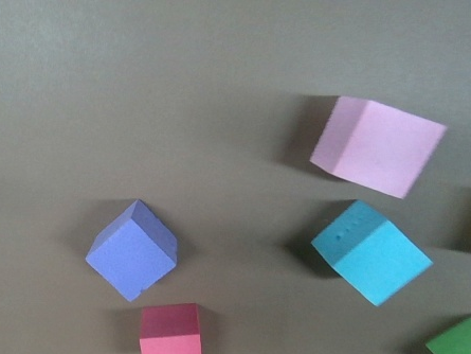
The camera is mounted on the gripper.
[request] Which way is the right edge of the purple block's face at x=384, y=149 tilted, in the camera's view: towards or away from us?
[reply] away
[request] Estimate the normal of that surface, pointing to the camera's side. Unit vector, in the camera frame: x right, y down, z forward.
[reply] [0.16, 0.23, -0.96]
